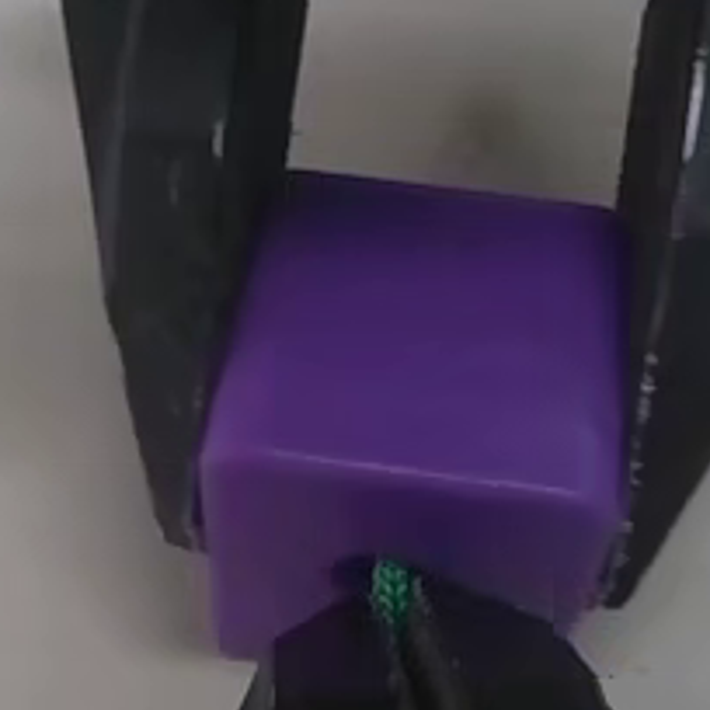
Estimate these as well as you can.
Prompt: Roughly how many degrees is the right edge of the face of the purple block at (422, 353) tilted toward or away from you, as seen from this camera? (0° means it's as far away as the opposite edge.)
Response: 5 degrees away.

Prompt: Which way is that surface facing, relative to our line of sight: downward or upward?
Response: Up.

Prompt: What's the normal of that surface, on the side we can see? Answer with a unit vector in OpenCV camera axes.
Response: (0.03, -0.67, -0.74)

